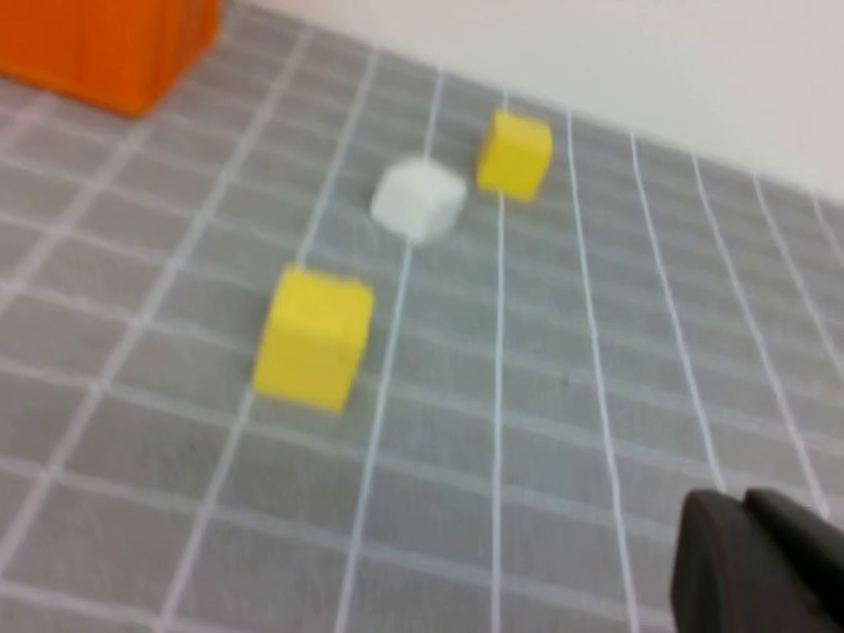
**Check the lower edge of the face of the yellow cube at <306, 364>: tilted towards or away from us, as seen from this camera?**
away

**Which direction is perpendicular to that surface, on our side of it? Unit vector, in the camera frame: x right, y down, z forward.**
x=-0.05, y=0.62, z=-0.78

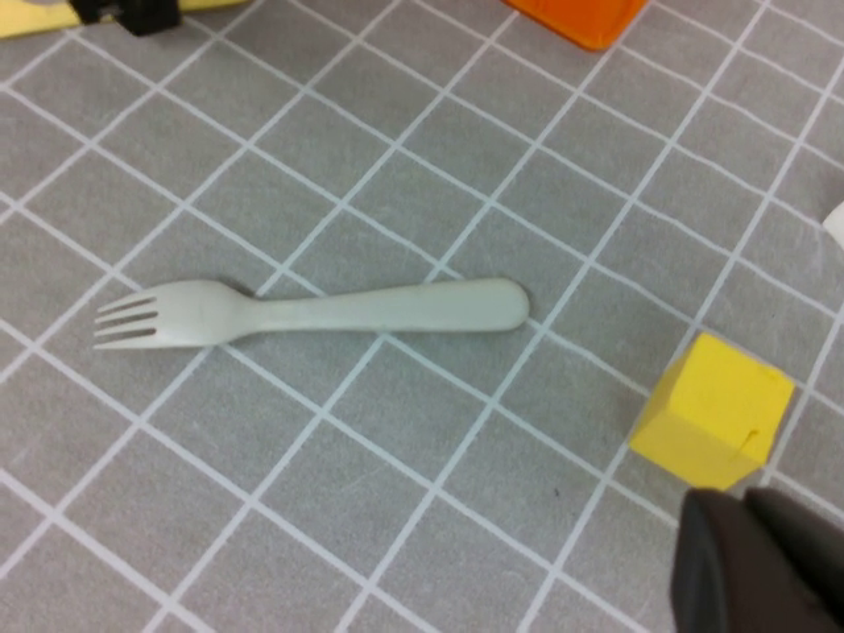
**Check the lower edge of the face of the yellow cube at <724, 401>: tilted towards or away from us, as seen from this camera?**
towards

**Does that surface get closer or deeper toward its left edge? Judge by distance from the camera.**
closer

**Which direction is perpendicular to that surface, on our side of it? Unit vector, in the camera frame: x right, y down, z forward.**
x=0.14, y=-0.46, z=-0.88

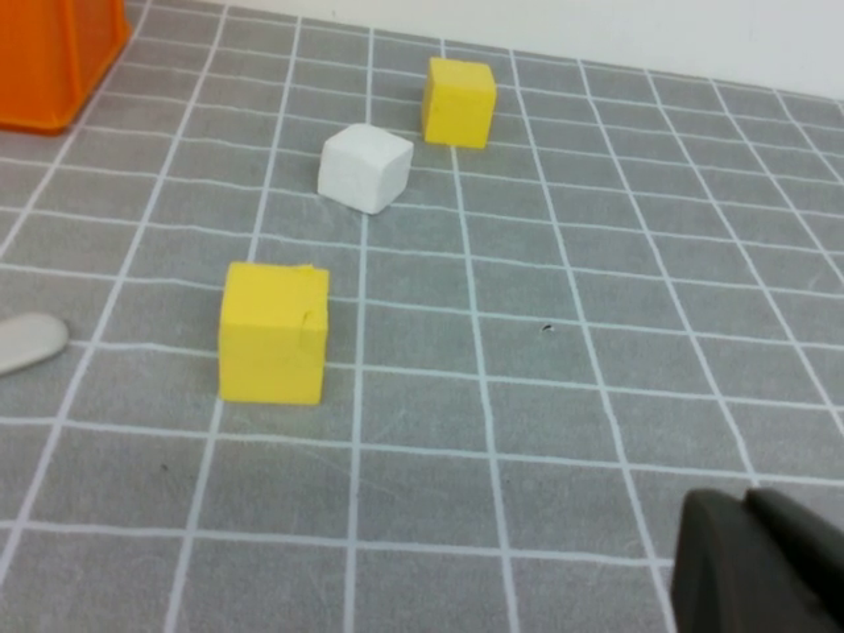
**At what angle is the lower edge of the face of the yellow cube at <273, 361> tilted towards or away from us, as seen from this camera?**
42° away

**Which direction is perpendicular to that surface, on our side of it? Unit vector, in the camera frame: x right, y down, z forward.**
x=0.09, y=0.62, z=-0.78

